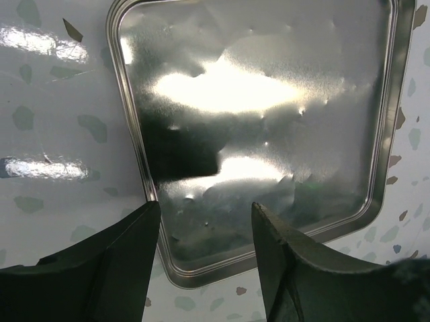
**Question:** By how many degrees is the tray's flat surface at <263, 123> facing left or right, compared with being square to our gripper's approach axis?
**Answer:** right by 20 degrees

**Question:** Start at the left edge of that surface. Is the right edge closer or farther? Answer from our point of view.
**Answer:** farther

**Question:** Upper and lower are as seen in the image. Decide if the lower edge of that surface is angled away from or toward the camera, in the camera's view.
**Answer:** away

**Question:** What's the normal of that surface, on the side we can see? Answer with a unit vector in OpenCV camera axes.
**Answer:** [0.30, 0.34, -0.89]

